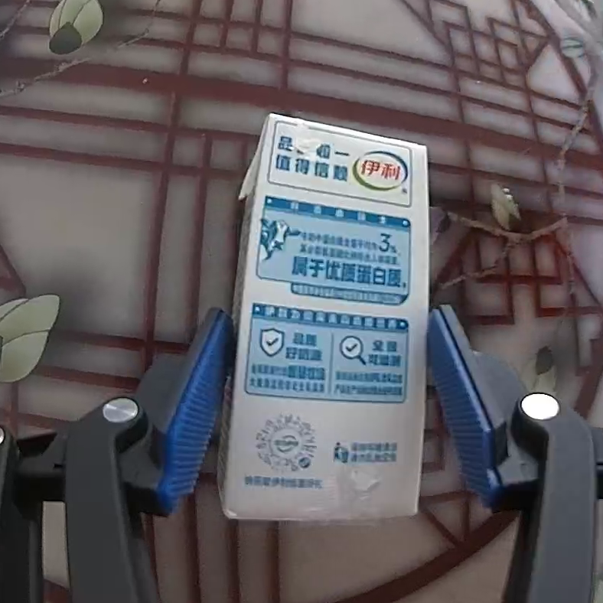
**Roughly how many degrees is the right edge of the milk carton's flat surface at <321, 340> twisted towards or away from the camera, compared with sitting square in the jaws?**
14° away

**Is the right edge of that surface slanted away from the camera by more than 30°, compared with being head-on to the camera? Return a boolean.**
False

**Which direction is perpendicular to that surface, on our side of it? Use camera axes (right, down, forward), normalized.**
[0.19, -0.17, -0.97]

